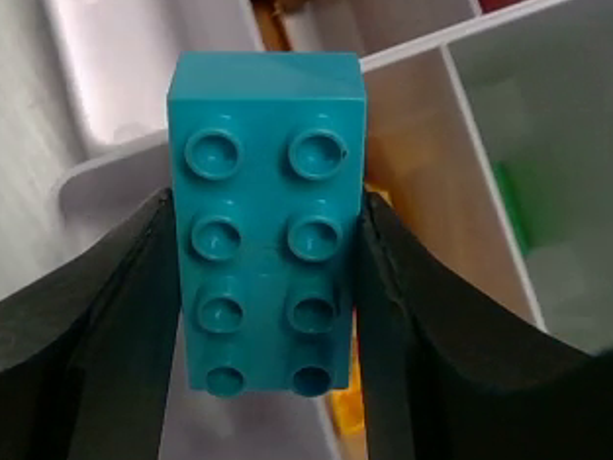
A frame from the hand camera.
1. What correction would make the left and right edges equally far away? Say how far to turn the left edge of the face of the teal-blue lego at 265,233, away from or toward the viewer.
Turn it 4 degrees toward the viewer.
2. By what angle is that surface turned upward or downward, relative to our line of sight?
29 degrees down.
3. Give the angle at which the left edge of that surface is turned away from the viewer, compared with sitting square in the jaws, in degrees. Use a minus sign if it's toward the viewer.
1
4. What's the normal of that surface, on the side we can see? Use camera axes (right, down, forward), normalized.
(-0.01, 0.48, -0.87)
